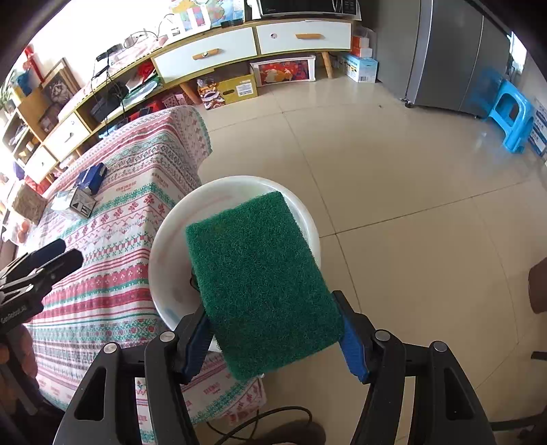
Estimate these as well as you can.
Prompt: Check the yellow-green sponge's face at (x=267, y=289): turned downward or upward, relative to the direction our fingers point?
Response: up

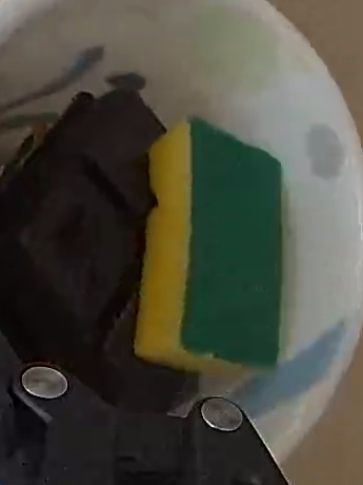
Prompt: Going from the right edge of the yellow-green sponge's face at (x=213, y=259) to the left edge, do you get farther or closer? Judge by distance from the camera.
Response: closer

